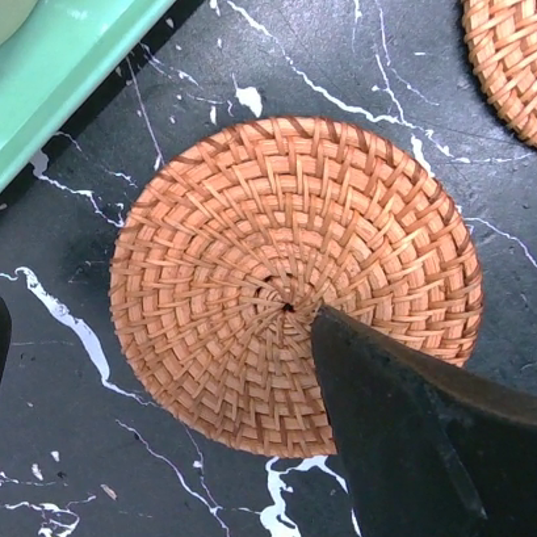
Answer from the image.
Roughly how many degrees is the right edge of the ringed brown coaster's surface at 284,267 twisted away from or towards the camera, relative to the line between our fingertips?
11 deg towards
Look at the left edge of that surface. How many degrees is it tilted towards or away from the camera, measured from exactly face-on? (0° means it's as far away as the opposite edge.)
1 deg towards
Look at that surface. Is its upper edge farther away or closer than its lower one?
Closer
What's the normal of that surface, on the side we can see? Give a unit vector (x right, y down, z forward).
x=-0.01, y=0.28, z=-0.96
